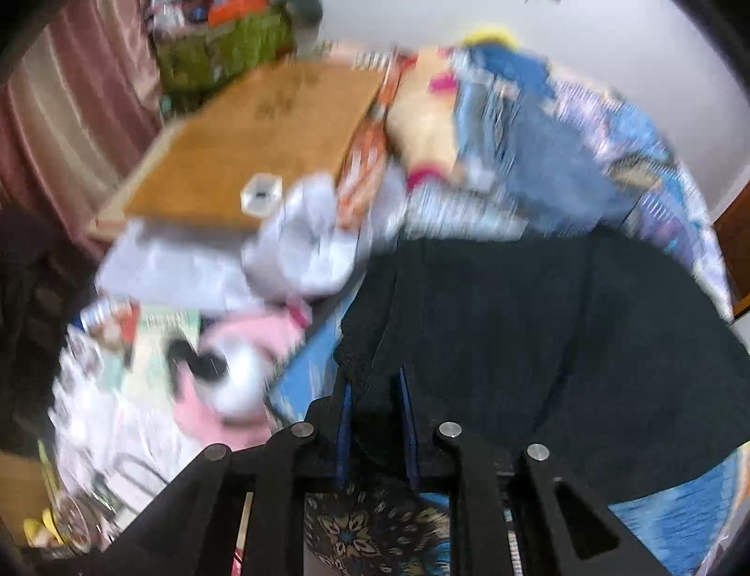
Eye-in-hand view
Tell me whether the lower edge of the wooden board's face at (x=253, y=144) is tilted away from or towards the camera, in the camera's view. Towards.
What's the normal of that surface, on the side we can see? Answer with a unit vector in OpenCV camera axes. (0.06, -0.44, -0.89)
